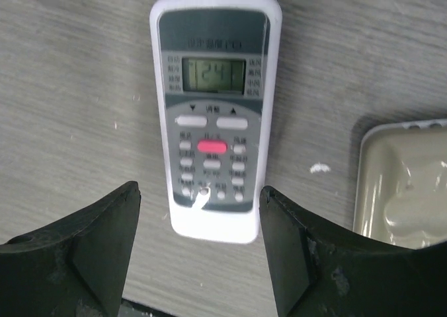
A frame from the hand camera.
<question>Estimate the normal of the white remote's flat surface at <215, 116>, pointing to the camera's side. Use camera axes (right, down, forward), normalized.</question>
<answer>[-0.13, 0.50, -0.85]</answer>
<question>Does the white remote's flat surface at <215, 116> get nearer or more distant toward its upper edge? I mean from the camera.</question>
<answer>nearer</answer>
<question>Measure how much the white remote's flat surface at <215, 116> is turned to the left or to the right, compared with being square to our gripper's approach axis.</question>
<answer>left by 12°</answer>
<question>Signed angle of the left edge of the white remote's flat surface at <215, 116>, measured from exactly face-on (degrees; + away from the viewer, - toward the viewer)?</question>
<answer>10</answer>
